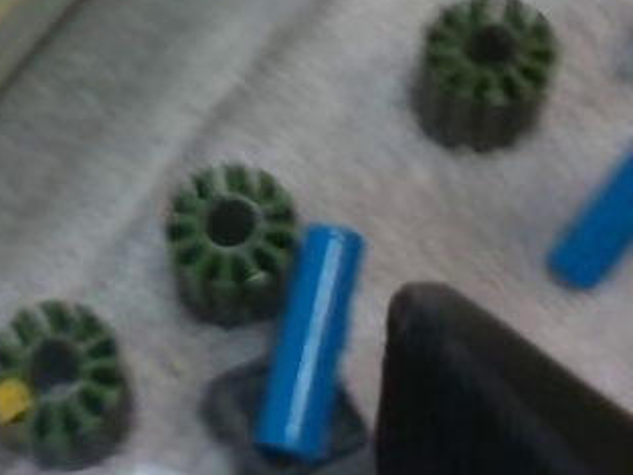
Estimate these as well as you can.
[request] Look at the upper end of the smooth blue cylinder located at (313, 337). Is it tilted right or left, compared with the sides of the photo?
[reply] Right.
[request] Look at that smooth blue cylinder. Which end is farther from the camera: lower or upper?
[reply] Upper.
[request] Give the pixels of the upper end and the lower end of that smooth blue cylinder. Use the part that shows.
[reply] (338, 225) and (288, 453)
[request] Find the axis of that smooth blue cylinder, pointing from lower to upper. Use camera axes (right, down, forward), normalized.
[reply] (0.23, -0.94, 0.26)
